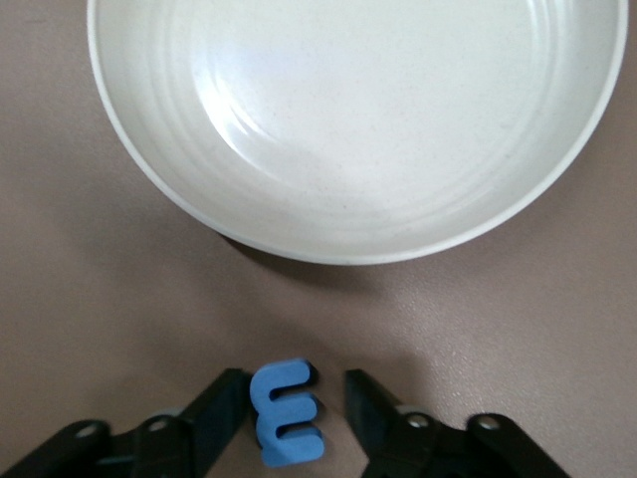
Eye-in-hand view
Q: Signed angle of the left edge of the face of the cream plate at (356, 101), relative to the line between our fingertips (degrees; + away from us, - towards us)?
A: 2
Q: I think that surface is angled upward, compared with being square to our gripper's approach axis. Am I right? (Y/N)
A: Y
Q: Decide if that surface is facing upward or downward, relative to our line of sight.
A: Upward
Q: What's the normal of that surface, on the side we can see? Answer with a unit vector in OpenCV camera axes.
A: (-0.04, -0.13, -0.99)
